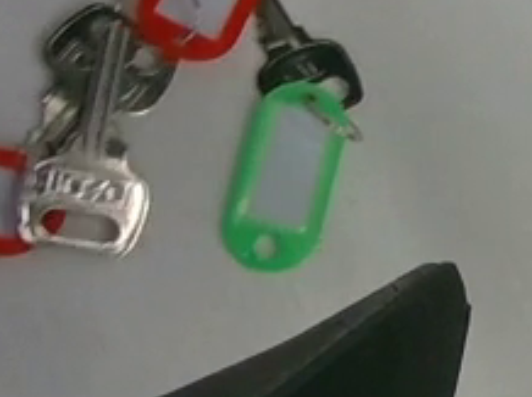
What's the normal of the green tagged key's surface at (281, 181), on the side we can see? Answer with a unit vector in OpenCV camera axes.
x=0.30, y=-0.09, z=-0.95

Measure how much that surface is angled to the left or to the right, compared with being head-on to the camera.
18° right

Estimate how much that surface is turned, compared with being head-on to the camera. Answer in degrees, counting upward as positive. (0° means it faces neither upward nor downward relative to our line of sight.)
6

